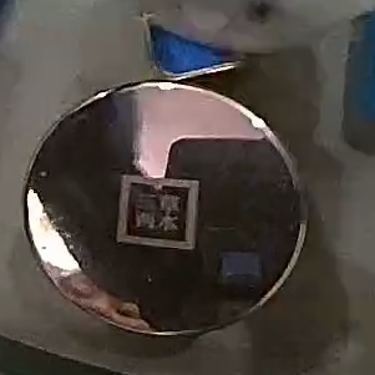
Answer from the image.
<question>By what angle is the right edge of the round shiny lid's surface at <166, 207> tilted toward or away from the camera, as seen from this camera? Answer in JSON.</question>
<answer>{"direction": "toward", "degrees": 10}</answer>
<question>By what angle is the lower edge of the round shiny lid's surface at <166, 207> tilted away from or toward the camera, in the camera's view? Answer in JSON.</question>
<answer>{"direction": "away", "degrees": 6}</answer>
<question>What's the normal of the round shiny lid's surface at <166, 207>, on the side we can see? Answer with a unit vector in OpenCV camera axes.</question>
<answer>[-0.15, 0.09, -0.99]</answer>
